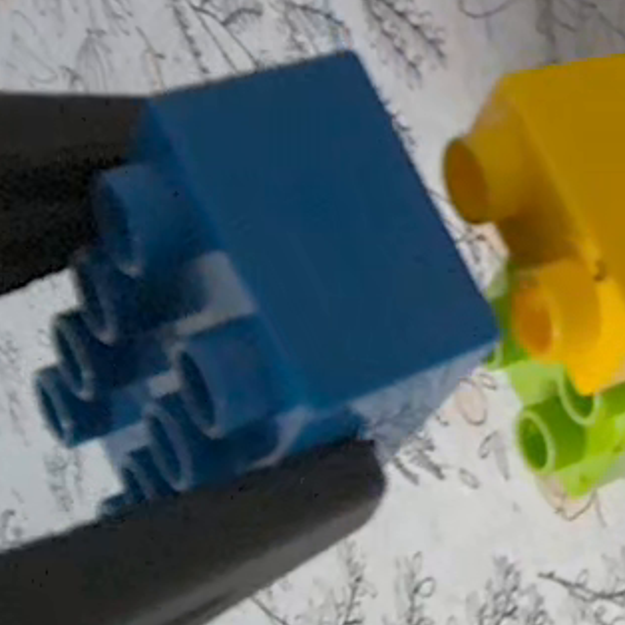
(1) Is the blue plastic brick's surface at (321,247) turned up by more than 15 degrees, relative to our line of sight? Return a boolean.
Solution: true
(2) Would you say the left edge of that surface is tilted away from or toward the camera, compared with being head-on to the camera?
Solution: toward
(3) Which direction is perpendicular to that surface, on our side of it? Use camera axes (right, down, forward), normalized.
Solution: x=0.22, y=-0.37, z=-0.90
